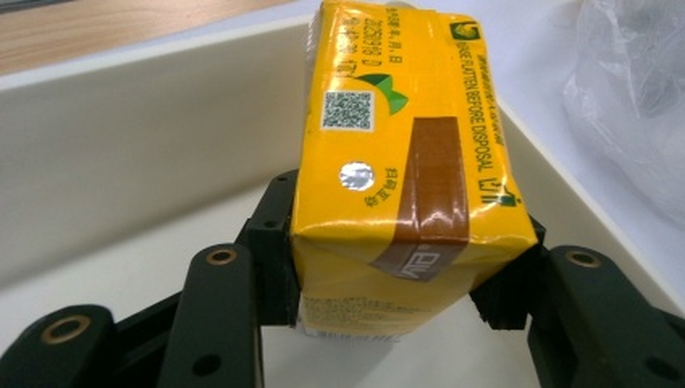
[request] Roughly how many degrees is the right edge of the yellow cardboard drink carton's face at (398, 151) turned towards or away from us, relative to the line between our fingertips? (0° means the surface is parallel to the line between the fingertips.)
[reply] Away by 3°
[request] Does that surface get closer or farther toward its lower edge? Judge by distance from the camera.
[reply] Closer
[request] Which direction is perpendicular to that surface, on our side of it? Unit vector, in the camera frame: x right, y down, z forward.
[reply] (0.06, -0.45, -0.89)
